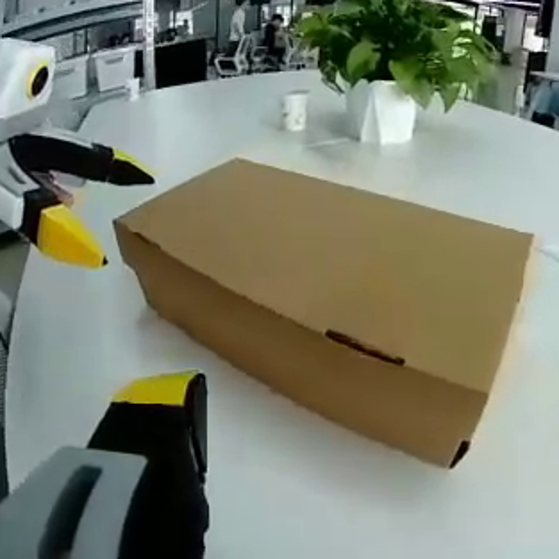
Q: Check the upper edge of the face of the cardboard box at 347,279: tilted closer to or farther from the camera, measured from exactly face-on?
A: farther from the camera
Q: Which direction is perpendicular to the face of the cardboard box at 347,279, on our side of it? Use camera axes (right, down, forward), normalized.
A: (-0.10, -0.78, -0.62)
